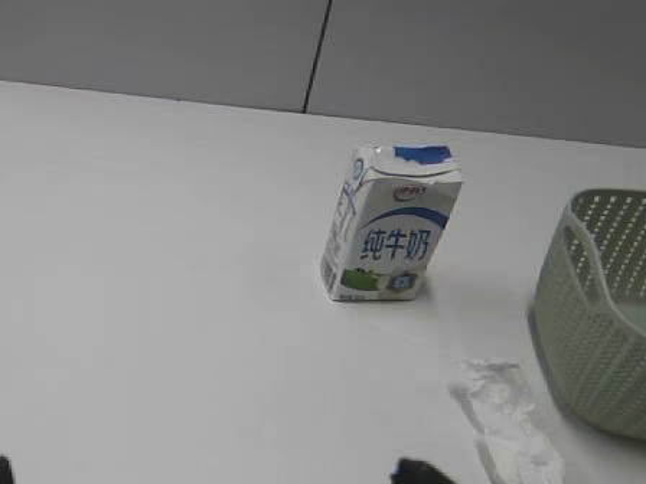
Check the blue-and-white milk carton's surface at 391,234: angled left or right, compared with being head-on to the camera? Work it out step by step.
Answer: Normal (right, down, forward): [0.22, 0.62, -0.75]
Result: right
